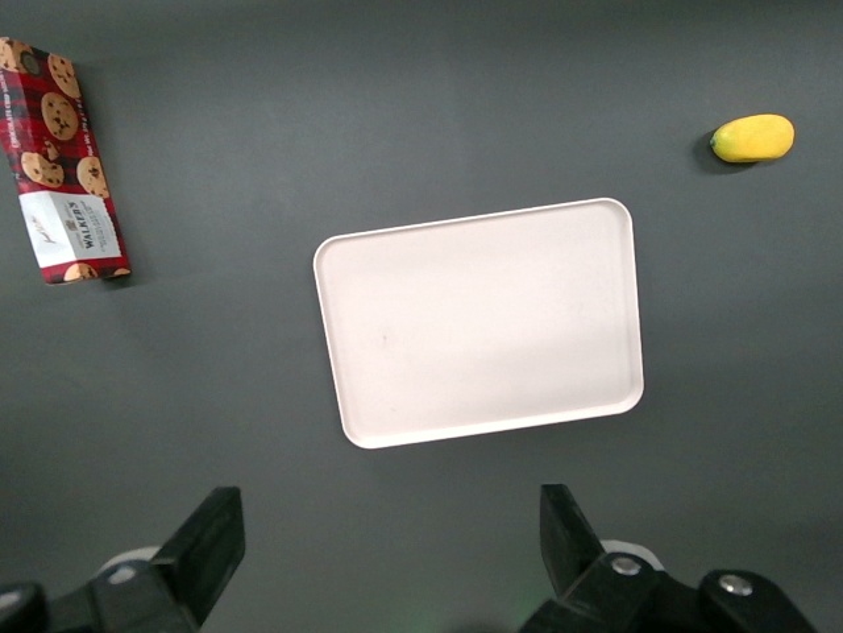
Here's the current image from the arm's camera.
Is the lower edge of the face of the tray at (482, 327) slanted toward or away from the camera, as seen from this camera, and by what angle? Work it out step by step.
Normal (right, down, forward): x=0.00, y=0.17, z=-0.99
Result: Away by 11°
